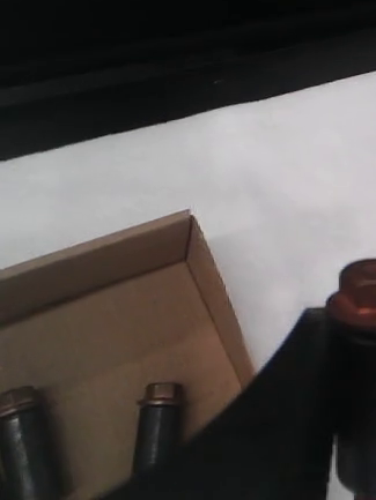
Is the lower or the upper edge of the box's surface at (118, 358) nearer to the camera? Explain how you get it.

Normal (right, down, forward): [0.09, -0.33, -0.94]
Result: lower

